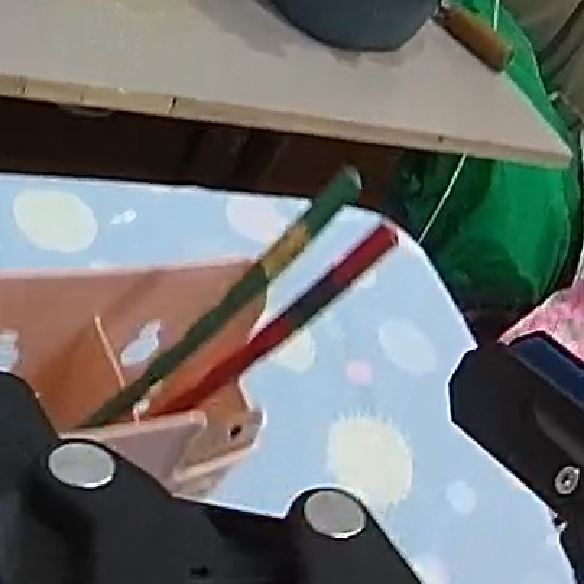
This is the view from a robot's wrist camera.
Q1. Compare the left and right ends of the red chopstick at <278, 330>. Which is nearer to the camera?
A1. the right end

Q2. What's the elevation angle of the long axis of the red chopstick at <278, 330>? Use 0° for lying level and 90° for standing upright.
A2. 65°

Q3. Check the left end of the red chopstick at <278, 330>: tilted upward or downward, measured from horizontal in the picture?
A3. downward

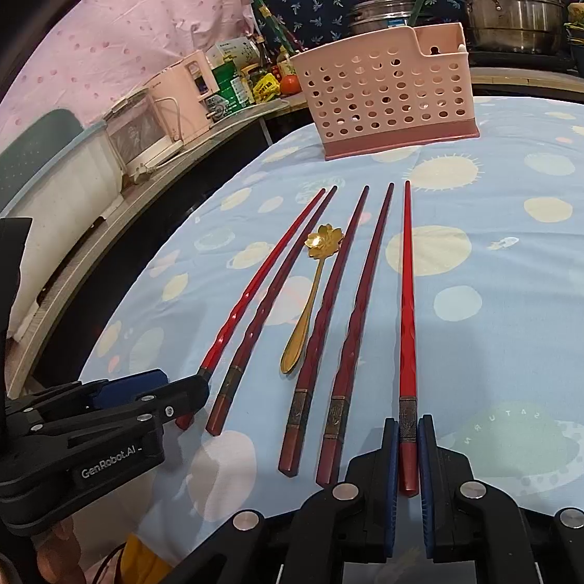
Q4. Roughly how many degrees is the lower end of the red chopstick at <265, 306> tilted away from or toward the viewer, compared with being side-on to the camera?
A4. toward the viewer by 41°

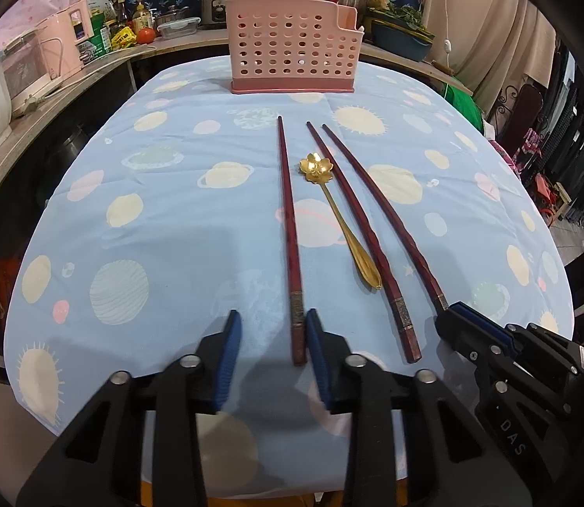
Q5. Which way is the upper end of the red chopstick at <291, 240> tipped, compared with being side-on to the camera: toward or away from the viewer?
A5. away from the viewer

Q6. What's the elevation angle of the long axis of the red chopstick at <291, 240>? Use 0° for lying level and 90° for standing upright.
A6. 0°

